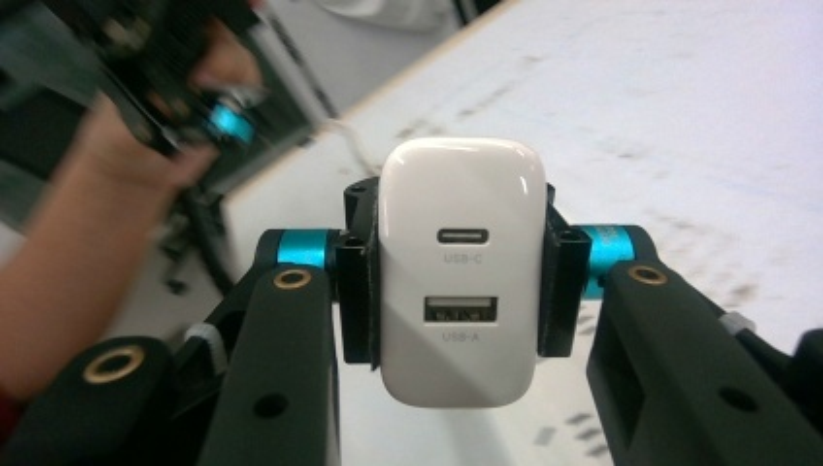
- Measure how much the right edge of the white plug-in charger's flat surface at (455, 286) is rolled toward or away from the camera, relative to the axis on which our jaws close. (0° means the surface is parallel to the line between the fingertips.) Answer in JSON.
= {"direction": "toward", "degrees": 5}
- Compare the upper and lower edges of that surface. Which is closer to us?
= Upper
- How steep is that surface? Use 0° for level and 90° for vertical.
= 59 degrees
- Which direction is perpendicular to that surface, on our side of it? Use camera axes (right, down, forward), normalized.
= [-0.09, 0.15, -0.98]
